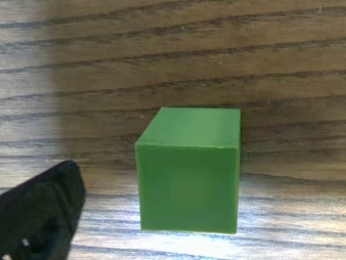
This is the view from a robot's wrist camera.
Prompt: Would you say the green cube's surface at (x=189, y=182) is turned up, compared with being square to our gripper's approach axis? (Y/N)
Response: Y

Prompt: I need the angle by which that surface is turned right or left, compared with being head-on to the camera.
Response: 10° left

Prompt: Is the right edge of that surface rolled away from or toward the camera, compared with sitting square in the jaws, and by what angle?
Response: 0°

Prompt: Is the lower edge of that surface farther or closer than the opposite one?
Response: Farther

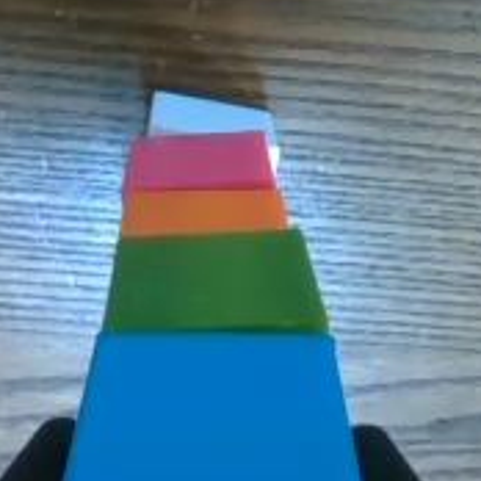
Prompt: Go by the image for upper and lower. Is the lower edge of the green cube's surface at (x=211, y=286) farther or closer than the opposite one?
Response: Closer

